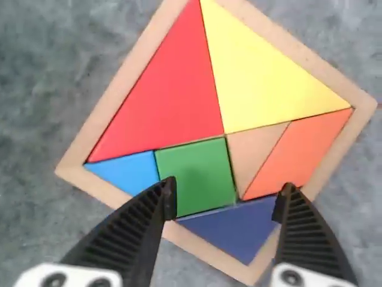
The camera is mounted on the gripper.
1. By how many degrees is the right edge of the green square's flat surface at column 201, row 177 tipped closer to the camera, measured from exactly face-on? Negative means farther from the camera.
-5
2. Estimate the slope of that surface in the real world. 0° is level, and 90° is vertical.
2°.
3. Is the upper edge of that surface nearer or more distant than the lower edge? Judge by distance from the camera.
Nearer.
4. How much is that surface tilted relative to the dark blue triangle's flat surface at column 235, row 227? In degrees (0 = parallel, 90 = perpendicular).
2°.
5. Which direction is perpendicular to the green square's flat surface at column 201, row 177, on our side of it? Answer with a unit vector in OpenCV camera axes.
x=0.04, y=0.10, z=-0.99
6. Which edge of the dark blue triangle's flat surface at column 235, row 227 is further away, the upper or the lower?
Lower.
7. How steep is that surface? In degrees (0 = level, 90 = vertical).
2°.
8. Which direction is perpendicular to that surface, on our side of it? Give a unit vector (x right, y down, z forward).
x=0.05, y=0.13, z=-0.99
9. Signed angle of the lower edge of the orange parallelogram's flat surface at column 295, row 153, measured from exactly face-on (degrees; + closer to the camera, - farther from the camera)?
-9
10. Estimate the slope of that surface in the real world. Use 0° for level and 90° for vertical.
1°.
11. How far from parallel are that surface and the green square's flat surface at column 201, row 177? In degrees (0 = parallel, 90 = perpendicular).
1°.
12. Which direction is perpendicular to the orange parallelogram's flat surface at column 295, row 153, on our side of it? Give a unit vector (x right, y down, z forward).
x=0.07, y=0.11, z=-0.99
